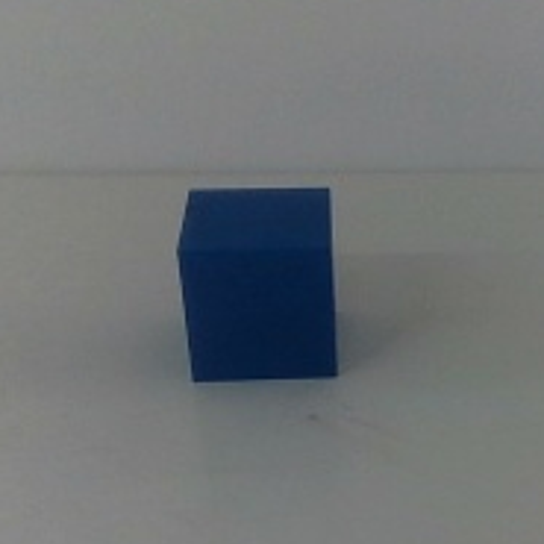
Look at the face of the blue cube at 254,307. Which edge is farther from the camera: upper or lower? the lower edge
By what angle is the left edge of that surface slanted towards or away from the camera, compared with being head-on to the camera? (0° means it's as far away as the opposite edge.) 1 deg away from the camera
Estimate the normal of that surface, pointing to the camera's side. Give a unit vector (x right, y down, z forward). x=0.00, y=0.49, z=-0.87
